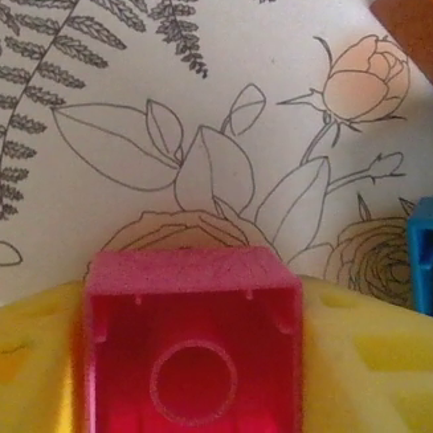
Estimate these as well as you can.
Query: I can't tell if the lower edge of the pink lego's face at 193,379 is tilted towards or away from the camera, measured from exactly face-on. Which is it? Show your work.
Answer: Normal (right, down, forward): (0.13, 0.19, -0.97)
Result: Away.
